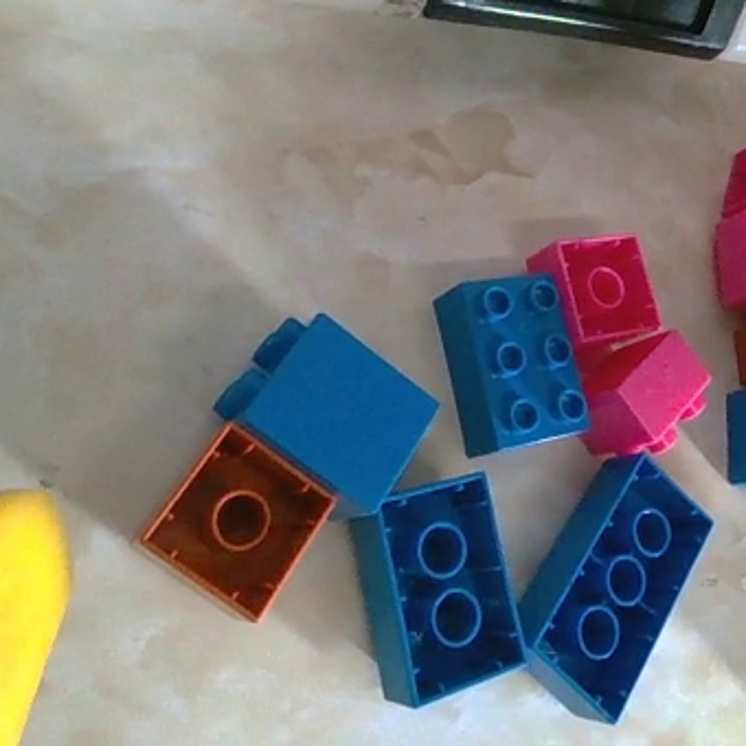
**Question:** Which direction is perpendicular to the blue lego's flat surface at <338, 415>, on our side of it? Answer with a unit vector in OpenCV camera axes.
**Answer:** [0.31, -0.18, -0.93]

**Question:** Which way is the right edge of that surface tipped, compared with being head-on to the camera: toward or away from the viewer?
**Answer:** away from the viewer

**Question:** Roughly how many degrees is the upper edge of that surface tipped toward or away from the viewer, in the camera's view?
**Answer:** away from the viewer by 8°

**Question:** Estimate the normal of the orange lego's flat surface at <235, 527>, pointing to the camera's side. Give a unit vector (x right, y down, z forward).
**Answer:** [0.26, -0.29, -0.92]

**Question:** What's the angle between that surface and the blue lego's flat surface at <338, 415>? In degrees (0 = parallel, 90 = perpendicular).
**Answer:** 7°

